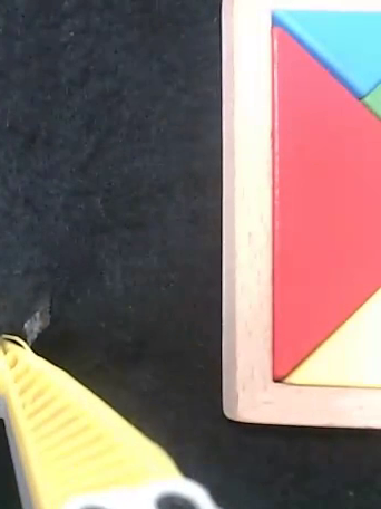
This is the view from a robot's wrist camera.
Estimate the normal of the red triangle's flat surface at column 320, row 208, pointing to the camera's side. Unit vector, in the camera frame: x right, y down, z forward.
[0.29, -0.12, -0.95]

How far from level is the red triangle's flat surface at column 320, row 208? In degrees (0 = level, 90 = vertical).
0 degrees

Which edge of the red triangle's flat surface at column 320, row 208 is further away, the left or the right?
the right edge

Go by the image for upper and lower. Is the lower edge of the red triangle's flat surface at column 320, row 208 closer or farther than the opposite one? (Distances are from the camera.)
closer

